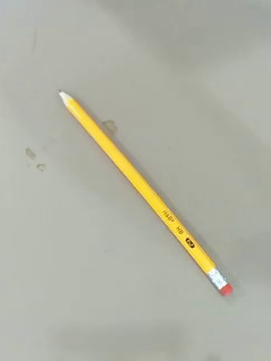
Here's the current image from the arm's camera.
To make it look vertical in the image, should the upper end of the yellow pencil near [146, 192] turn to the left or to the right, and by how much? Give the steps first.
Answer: Ends: upper [60, 92]; lower [229, 294]
Result: turn it right by 40 deg
